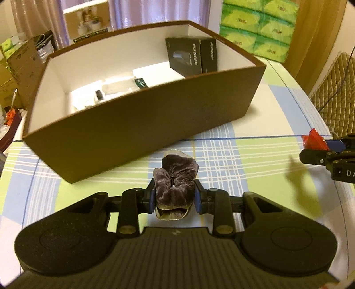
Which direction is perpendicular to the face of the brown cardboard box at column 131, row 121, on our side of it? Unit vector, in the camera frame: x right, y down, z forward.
x=0.44, y=0.76, z=-0.47
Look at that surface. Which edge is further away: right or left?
The right edge
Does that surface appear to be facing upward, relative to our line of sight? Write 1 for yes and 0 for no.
0
